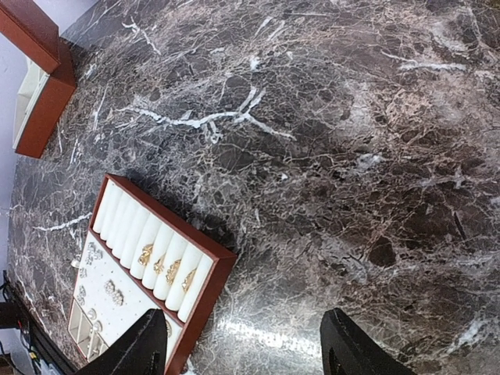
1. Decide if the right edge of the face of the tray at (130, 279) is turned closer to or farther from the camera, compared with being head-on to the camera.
closer to the camera
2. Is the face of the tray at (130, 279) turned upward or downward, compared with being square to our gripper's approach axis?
upward
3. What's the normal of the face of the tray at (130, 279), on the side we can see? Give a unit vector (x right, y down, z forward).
(-0.45, -0.17, -0.87)
